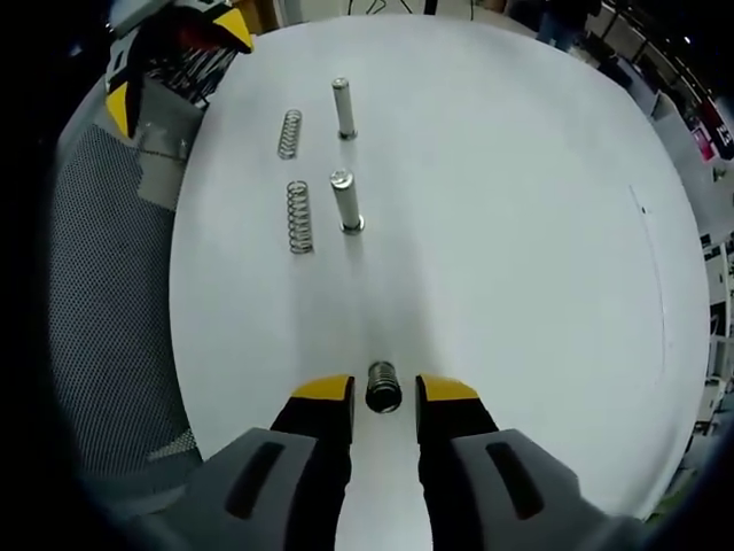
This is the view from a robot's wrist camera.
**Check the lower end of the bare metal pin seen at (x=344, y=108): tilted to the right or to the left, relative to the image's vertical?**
Right

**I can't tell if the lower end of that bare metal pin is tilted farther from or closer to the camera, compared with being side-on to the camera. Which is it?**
Farther

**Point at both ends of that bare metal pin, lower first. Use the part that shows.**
(x=348, y=139) and (x=339, y=77)

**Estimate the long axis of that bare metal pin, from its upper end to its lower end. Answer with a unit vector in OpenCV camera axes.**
x=0.04, y=0.17, z=0.99

